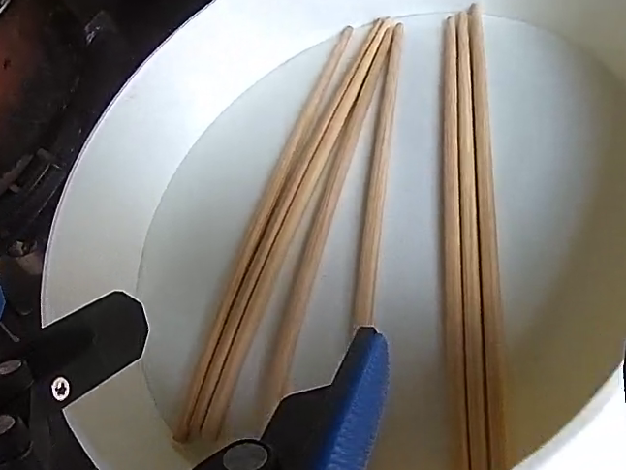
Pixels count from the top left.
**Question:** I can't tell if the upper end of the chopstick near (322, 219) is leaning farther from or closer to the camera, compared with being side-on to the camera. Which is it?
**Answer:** farther

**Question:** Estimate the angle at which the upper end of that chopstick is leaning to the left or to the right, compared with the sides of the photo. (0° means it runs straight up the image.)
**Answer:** 18 degrees right

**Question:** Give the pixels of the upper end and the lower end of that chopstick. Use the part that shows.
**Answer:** (393, 23) and (265, 418)

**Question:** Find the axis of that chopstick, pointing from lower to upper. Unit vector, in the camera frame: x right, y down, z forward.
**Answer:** (0.29, -0.88, 0.39)

